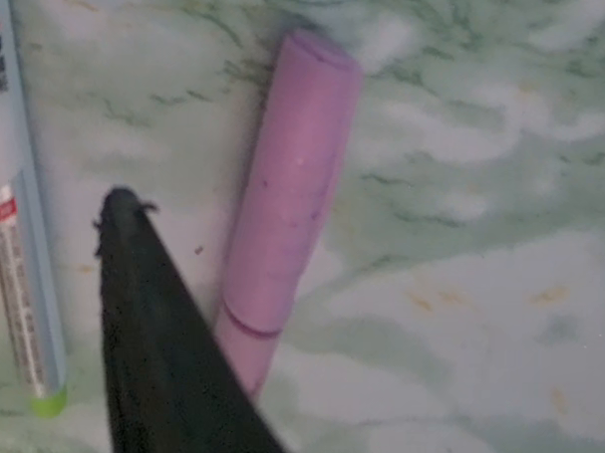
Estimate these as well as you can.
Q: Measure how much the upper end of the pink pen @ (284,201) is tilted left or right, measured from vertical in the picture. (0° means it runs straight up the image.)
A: Right by 15°.
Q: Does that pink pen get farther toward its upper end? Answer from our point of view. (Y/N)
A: N
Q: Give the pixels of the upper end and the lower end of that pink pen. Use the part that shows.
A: (329,38) and (234,385)
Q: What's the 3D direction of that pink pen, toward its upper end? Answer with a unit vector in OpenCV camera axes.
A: x=0.29, y=-0.72, z=-0.63
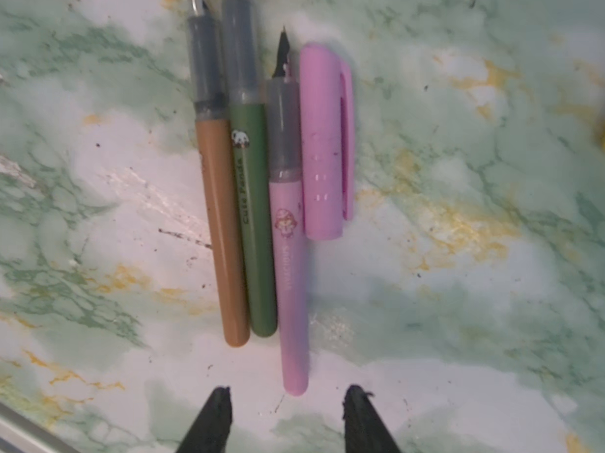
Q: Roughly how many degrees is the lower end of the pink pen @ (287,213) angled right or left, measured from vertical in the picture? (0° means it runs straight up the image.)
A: Right by 3°.
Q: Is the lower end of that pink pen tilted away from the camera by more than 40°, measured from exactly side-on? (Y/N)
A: N
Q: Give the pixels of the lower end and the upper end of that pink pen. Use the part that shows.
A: (297,395) and (278,30)
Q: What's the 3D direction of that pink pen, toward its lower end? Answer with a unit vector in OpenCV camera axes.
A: x=0.04, y=0.96, z=0.28
